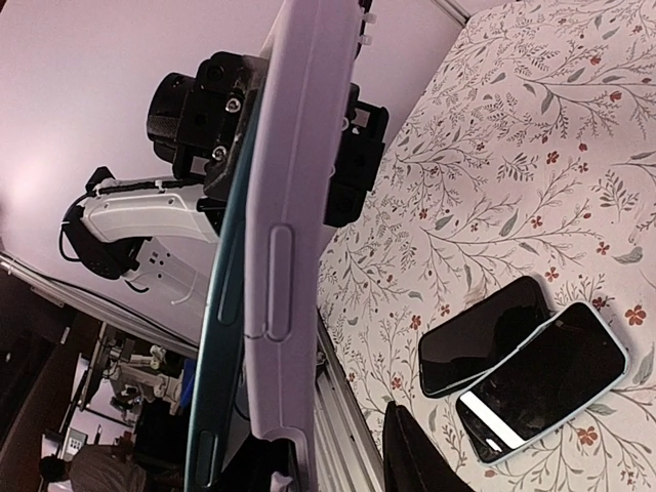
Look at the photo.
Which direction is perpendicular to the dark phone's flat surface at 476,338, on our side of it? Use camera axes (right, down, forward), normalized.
(-0.82, -0.43, -0.38)
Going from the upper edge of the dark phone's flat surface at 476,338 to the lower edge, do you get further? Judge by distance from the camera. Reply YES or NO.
NO
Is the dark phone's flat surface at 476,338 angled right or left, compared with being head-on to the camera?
Left.
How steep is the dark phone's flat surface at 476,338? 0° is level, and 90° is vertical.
1 degree.
